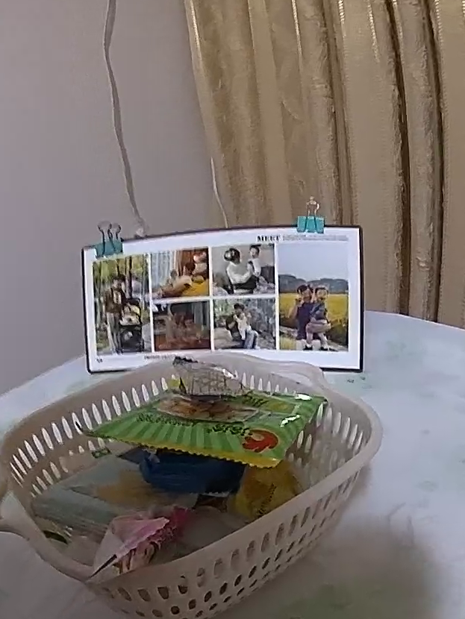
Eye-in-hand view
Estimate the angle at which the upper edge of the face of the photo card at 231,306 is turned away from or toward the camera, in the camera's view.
away by 2 degrees
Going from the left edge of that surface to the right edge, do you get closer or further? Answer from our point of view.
closer
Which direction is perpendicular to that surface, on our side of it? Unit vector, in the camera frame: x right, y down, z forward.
(-0.23, -0.03, -0.97)
